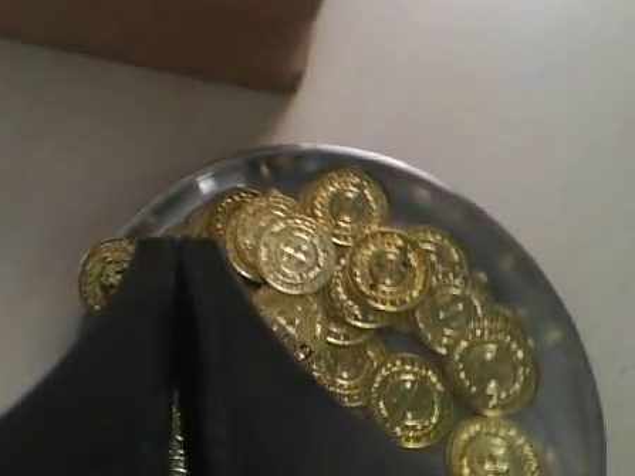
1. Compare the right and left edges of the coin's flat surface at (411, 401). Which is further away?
Right.
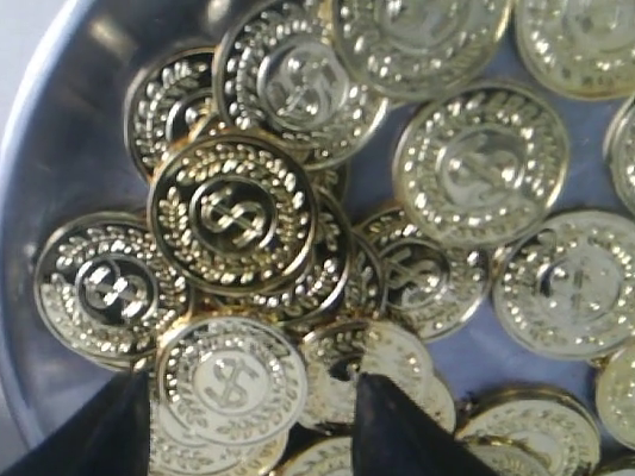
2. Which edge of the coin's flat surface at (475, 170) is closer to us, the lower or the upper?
Upper.
